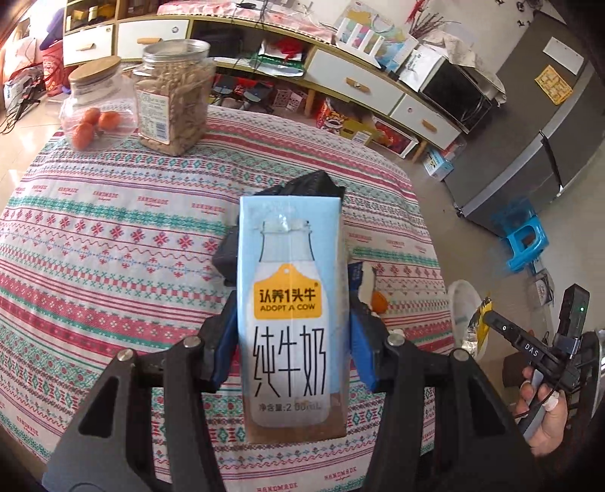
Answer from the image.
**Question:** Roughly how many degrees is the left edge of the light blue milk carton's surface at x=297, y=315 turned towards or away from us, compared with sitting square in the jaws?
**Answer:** Towards by 4 degrees.

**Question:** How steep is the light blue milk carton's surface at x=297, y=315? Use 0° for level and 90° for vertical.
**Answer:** 22 degrees.

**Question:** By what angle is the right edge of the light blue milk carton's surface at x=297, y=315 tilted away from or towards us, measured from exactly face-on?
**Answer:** Away by 6 degrees.

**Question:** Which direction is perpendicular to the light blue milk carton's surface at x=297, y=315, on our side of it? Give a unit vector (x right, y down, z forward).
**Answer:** (0.13, -0.23, -0.96)

